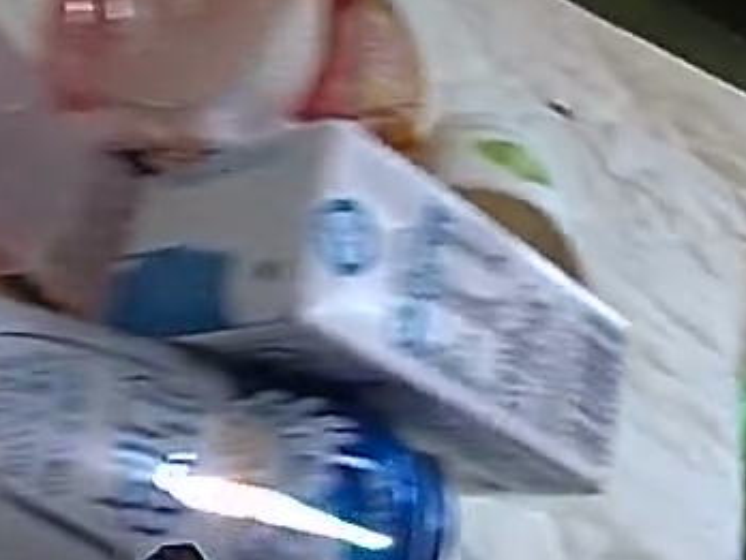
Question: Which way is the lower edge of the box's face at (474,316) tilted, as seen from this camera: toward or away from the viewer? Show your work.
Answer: Normal (right, down, forward): (0.71, -0.14, -0.69)
Result: Toward.

